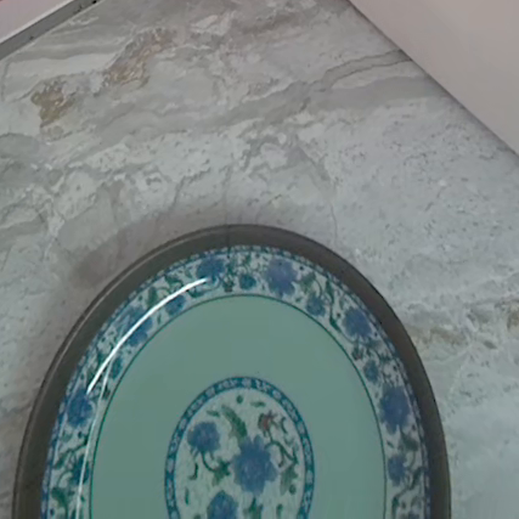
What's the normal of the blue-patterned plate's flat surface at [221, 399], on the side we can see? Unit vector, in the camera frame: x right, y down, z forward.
x=0.02, y=-0.22, z=-0.98
